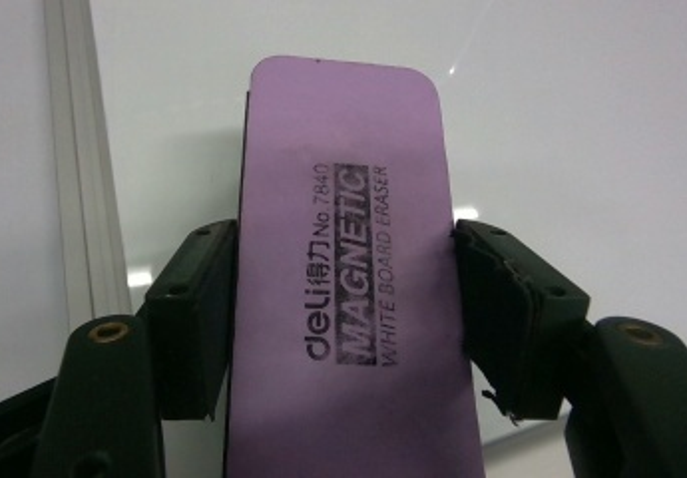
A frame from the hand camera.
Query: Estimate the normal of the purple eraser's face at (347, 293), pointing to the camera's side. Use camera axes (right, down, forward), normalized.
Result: x=0.19, y=-0.35, z=-0.92
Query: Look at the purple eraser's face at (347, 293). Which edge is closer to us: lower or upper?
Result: Lower.
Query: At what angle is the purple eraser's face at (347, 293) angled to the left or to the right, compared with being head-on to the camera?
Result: 12 degrees right.
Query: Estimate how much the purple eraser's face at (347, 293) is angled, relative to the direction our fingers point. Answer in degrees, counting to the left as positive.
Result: -8
